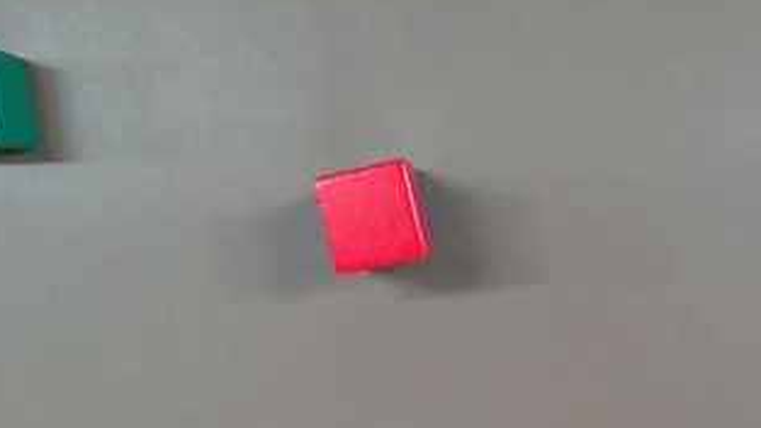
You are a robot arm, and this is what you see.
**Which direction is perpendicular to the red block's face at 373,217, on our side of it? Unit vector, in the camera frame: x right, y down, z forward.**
x=-0.19, y=0.08, z=-0.98

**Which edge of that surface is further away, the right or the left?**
left

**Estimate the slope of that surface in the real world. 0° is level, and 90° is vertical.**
8 degrees

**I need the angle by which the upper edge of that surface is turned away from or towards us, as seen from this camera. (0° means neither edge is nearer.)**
5 degrees towards

